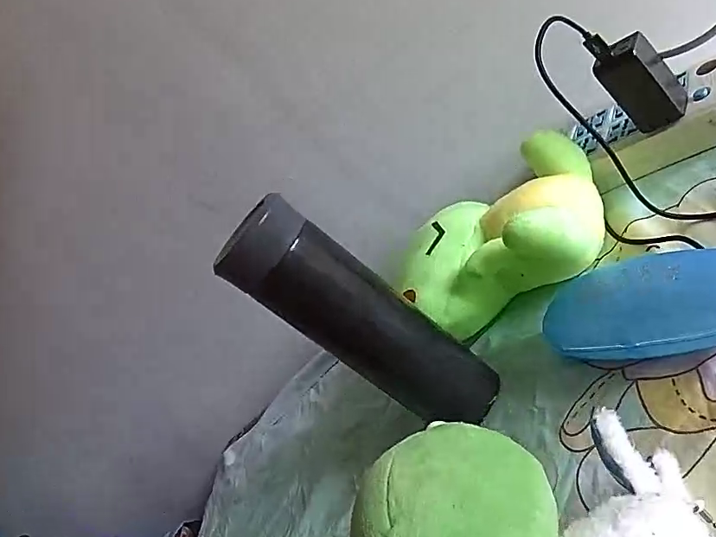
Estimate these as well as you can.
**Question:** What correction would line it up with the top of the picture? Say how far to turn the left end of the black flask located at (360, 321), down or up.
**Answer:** Turn it 38 deg down.

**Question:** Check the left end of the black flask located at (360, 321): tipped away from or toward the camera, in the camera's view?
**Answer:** Toward.

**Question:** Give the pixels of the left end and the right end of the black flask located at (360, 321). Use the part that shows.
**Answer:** (238, 225) and (483, 419)

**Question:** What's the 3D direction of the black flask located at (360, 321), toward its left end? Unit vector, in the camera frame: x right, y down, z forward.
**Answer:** (-0.74, -0.62, -0.27)

